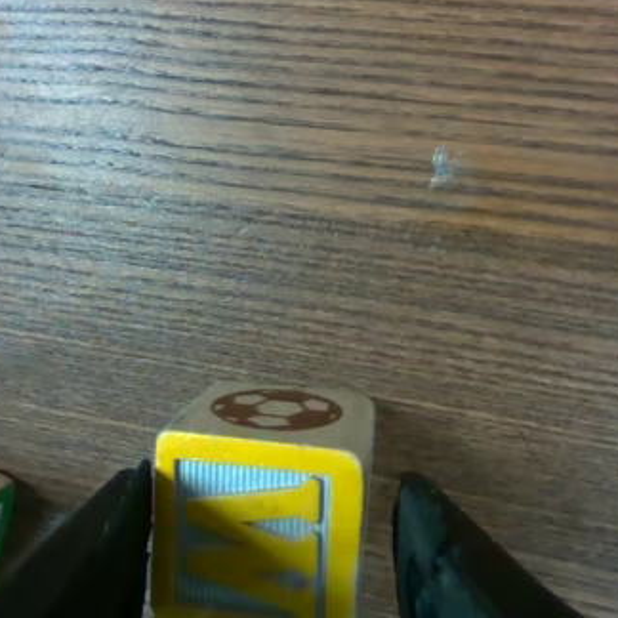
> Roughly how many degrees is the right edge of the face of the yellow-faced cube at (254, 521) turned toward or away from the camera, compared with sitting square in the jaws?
7 degrees toward.
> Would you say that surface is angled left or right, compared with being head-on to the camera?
Left.
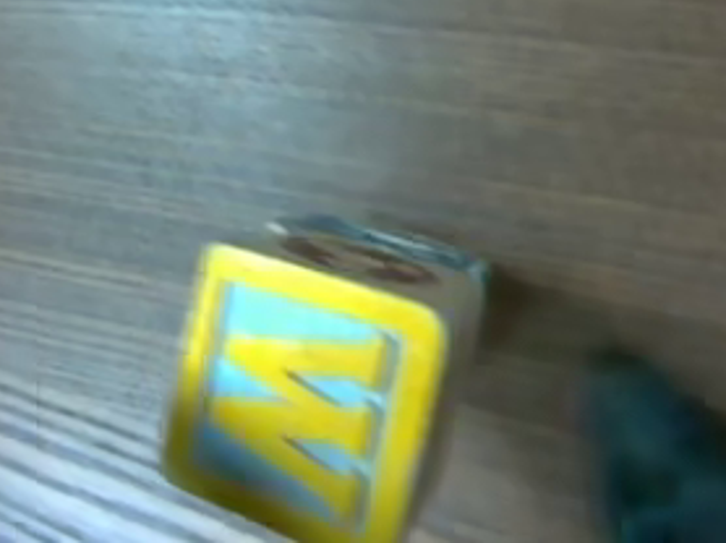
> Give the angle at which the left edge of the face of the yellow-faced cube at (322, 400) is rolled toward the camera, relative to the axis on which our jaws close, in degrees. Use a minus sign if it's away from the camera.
-12
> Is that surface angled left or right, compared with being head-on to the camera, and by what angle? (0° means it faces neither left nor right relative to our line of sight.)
10 degrees left.
